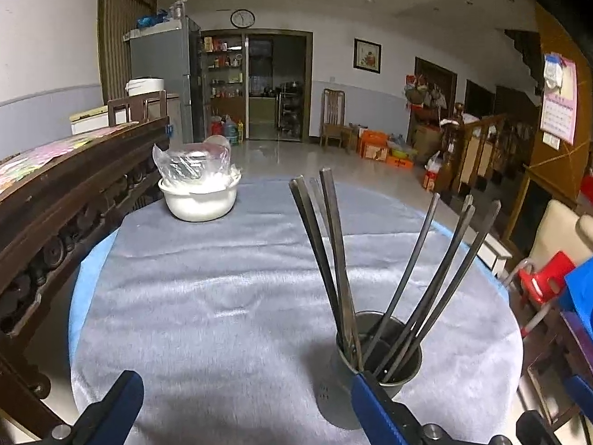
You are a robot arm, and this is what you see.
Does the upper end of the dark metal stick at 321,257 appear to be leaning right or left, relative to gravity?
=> Left
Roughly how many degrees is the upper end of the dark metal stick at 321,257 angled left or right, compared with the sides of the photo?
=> 17° left
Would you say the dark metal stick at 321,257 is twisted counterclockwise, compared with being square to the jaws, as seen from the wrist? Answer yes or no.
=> Yes
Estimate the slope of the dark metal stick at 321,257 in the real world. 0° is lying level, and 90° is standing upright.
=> 60°
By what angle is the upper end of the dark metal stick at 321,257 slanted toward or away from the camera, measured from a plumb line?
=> 15° away
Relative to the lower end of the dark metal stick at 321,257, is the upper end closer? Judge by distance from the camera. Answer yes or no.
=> Yes
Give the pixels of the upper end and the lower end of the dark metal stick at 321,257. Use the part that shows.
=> 294,178 and 342,336
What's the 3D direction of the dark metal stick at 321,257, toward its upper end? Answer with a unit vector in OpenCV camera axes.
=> [-0.31, -0.94, -0.13]
